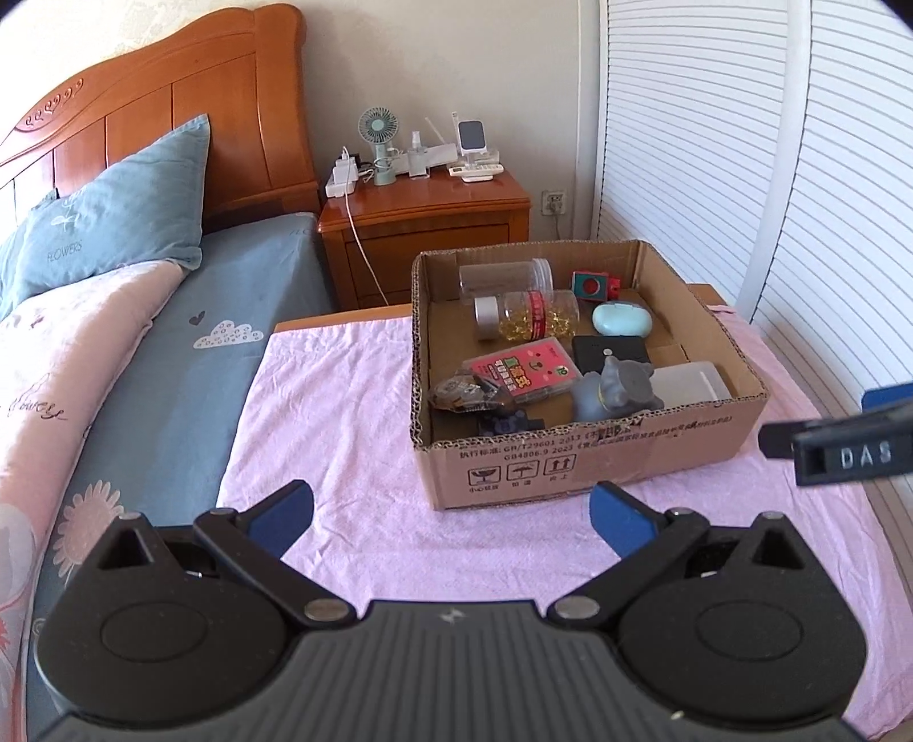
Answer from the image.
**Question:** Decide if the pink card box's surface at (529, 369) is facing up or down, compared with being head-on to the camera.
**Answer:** Up

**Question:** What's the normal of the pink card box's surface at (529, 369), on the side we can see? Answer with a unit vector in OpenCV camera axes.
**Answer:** [-0.04, -0.67, -0.75]

